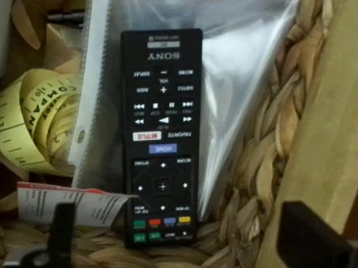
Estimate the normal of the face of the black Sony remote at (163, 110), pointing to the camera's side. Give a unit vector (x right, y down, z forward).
x=0.28, y=0.18, z=-0.94
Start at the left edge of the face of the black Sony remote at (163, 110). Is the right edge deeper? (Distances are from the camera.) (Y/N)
Y
